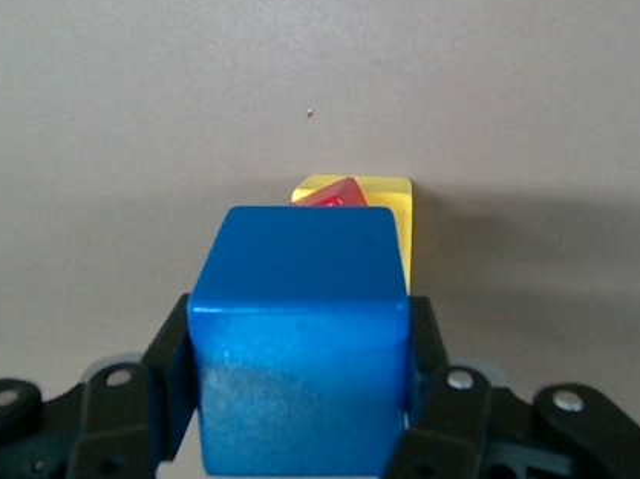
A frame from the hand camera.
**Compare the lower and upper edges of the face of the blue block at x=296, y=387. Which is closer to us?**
Upper.

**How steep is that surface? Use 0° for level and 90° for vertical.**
11 degrees.

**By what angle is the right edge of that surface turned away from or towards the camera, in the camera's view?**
3 degrees towards.

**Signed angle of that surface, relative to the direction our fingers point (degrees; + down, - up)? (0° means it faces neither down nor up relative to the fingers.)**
4

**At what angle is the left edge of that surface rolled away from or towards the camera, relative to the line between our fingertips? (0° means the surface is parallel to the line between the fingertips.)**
1 degree towards.

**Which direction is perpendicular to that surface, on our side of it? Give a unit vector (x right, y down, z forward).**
(-0.01, 0.39, -0.92)

